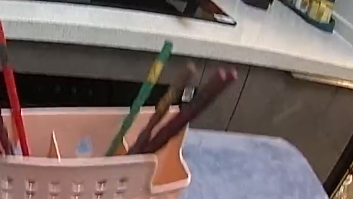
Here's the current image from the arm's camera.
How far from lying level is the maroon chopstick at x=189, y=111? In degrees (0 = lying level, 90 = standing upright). 64 degrees
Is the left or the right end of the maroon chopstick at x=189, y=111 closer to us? Right
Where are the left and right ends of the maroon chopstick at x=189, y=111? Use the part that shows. x=142, y=154 and x=233, y=67
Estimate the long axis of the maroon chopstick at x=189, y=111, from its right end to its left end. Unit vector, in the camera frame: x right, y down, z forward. x=-0.65, y=0.62, z=0.43
